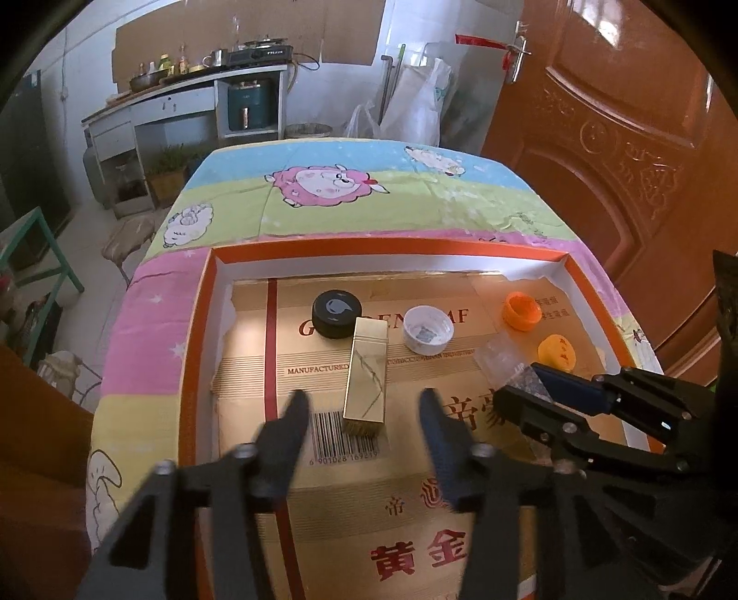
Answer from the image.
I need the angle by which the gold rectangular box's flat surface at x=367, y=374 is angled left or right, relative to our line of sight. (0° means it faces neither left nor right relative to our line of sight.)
Right by 10°.
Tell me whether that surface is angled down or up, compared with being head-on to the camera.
Up.
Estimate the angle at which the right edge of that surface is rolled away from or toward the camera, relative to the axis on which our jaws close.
Away by 8°.
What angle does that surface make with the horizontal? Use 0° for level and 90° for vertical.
3°.
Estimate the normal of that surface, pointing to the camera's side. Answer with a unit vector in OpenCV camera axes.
x=0.15, y=-0.70, z=-0.70
